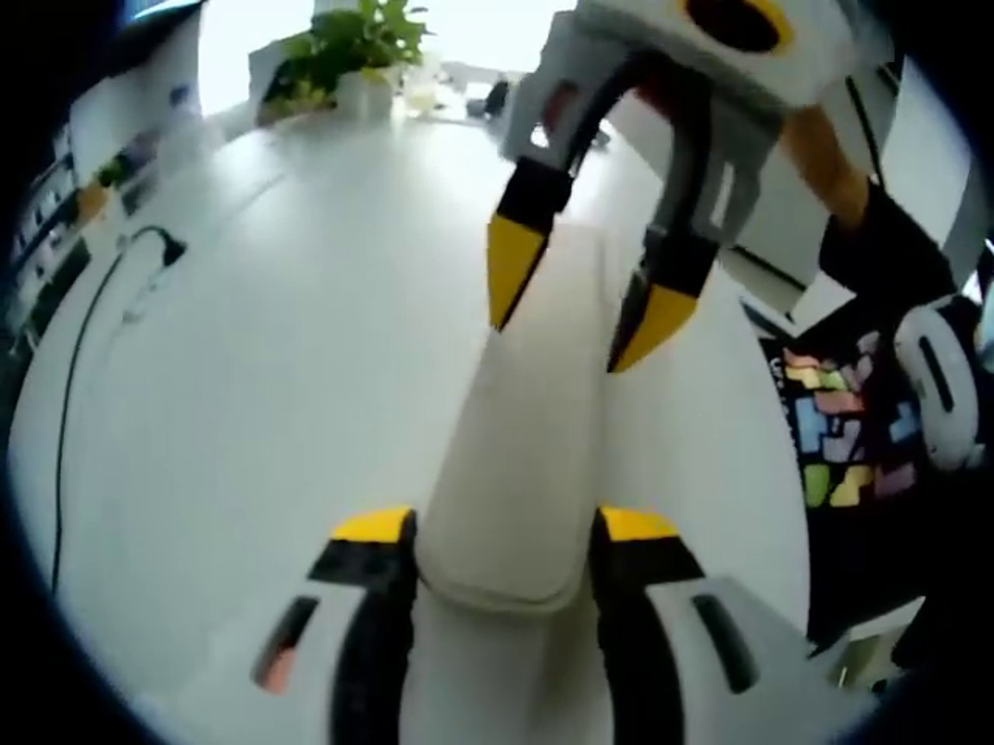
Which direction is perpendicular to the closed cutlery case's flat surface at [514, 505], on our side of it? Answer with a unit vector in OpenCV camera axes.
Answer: (0.09, -0.58, -0.81)
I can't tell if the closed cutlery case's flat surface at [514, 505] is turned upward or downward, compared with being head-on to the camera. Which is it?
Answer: Upward.
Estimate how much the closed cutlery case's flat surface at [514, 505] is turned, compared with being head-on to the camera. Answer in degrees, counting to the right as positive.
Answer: 8
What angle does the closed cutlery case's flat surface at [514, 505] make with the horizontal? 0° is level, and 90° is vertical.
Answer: 1°.
